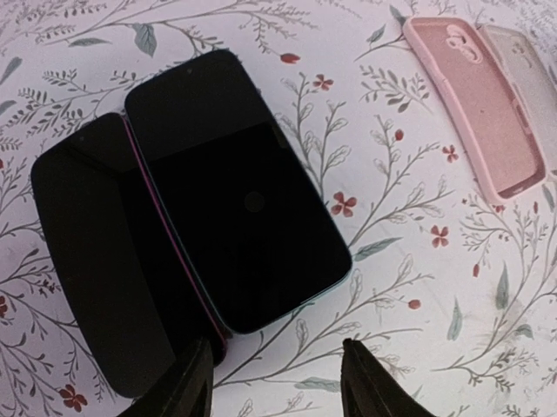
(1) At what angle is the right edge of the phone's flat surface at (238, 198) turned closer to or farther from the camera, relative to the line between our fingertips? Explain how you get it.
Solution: Normal (right, down, forward): (0.08, -0.16, -0.98)
Line between the fingertips: (1.00, 0.00, 0.00)
Result: 4° farther from the camera
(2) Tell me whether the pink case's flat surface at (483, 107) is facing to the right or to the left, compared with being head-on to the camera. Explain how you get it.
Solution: Normal (right, down, forward): (0.09, -0.17, -0.98)
Result: to the right
